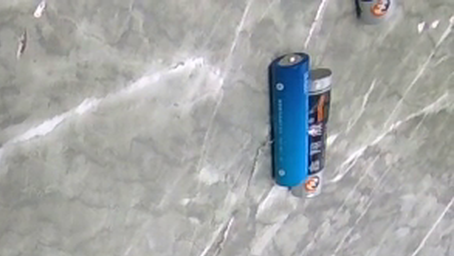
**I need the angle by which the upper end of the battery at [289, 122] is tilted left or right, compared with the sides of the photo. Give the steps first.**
Ends: upper [288, 54]; lower [290, 187]
Result: left by 1°

